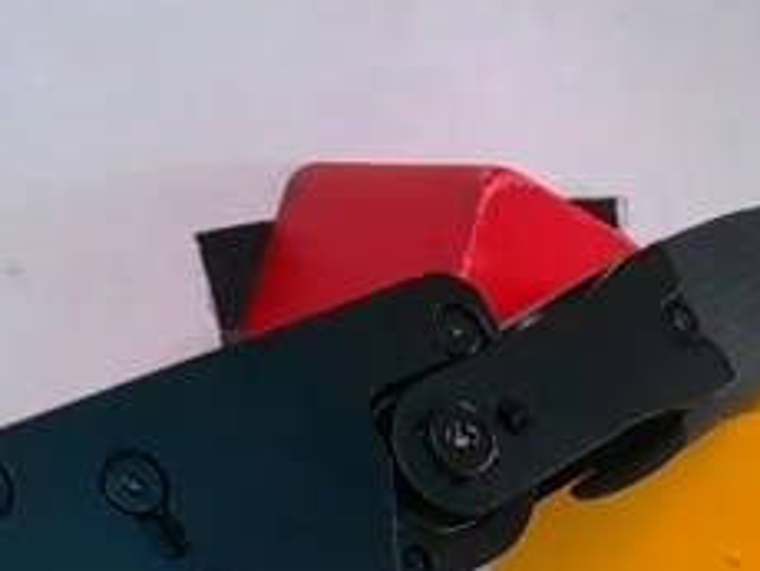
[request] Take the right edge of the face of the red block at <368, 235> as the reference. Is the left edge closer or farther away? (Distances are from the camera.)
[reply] farther away
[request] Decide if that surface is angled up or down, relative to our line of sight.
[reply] up
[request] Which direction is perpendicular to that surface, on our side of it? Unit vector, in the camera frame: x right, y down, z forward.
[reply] (-0.78, -0.33, -0.54)
